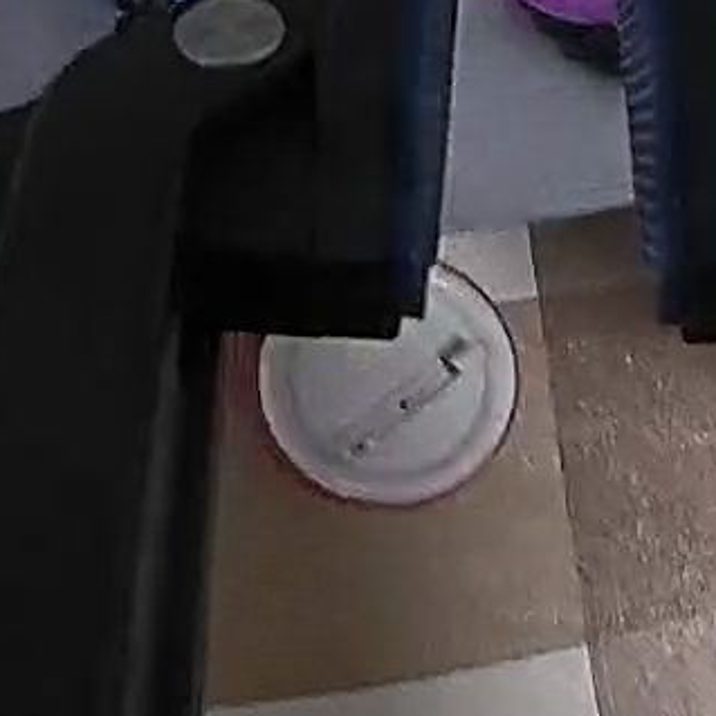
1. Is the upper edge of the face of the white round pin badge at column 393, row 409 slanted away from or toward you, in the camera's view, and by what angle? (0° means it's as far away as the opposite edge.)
toward me by 3°
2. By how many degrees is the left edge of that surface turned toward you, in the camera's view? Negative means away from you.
20
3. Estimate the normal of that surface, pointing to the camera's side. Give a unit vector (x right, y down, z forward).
[0.32, 0.02, -0.95]
